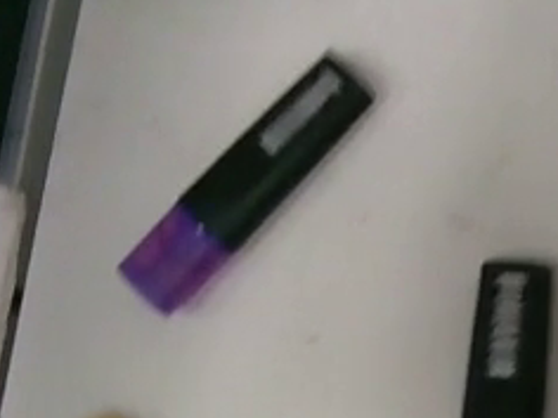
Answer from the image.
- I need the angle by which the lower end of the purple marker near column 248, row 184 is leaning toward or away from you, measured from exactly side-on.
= 5° away from me
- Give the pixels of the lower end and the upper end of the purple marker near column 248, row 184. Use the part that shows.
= column 141, row 297 and column 353, row 74
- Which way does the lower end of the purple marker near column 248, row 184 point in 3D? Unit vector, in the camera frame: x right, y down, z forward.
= (-0.68, 0.73, 0.09)
